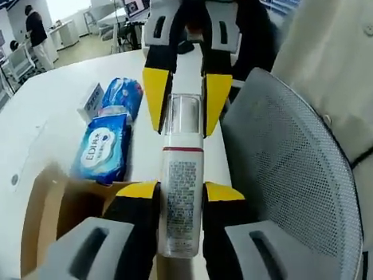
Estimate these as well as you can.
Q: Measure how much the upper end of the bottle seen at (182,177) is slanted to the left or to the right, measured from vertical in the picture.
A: 2° to the right
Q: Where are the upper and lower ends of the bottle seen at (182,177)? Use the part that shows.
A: (184,94) and (179,257)
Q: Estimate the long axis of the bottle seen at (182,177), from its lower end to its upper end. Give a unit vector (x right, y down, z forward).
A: x=0.02, y=-0.97, z=0.25
